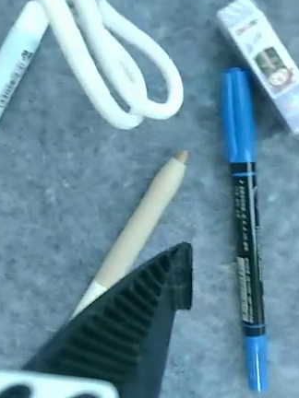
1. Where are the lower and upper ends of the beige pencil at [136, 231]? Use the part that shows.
[81, 319] and [186, 151]
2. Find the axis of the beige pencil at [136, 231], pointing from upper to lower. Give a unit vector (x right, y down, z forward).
(-0.52, 0.85, 0.11)
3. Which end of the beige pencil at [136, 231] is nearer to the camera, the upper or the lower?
upper
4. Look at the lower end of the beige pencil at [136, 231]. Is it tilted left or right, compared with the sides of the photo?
left
